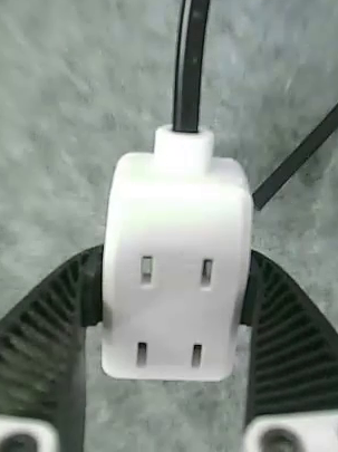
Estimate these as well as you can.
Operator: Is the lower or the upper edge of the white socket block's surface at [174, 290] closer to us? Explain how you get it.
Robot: Normal (right, down, forward): (-0.02, 0.37, -0.93)
Result: The upper edge
